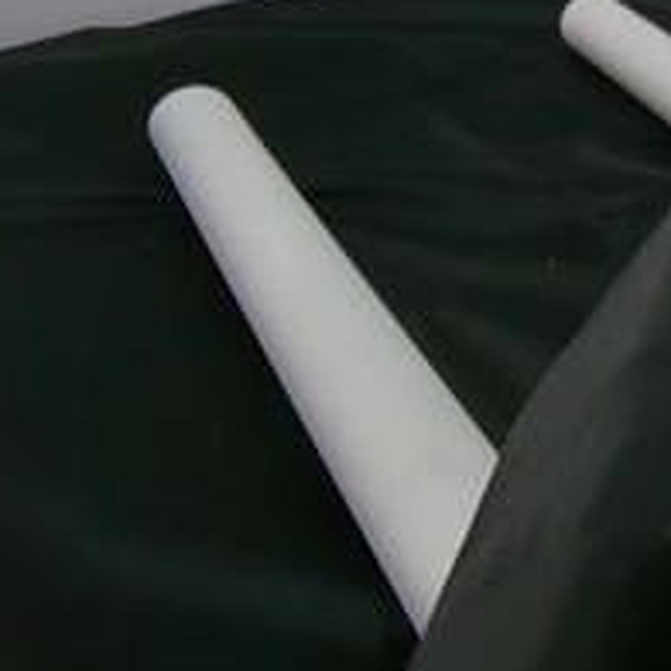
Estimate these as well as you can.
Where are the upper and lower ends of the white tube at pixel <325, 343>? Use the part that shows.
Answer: <182, 88> and <467, 597>
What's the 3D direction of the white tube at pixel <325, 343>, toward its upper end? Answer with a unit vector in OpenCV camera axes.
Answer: x=-0.30, y=-0.54, z=0.78
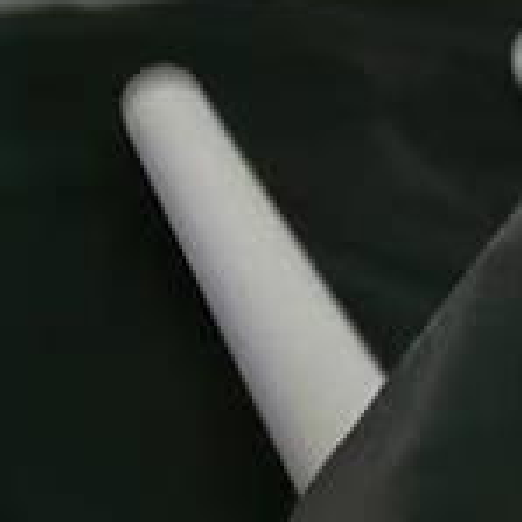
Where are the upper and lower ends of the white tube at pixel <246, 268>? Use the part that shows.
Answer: <150, 68> and <342, 466>
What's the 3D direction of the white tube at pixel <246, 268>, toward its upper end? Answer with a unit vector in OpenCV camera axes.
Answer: x=-0.27, y=-0.56, z=0.78
